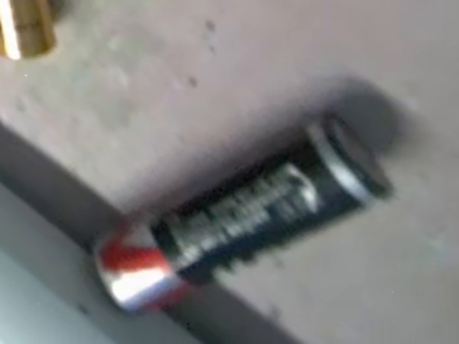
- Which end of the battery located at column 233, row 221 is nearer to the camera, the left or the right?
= right
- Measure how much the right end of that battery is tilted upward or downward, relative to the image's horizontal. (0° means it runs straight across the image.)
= 28° up
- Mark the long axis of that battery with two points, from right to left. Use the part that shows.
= column 368, row 150 and column 106, row 287
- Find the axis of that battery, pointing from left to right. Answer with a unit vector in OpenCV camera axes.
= [0.79, -0.50, -0.36]
